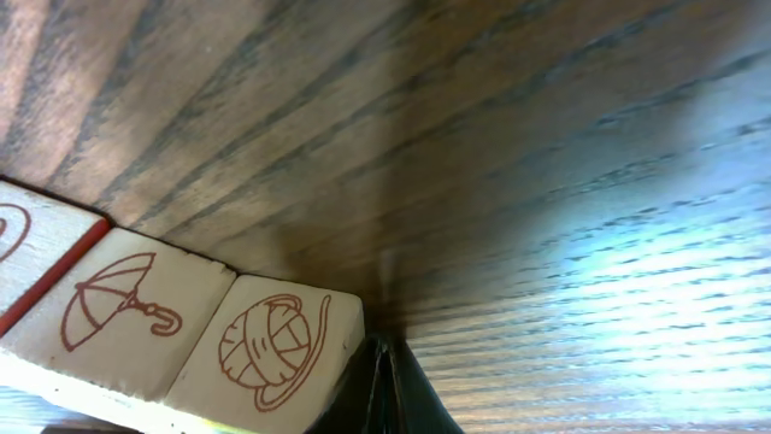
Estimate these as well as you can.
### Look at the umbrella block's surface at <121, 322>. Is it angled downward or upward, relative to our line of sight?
up

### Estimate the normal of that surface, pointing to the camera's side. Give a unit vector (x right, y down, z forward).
[0.20, -0.53, -0.83]

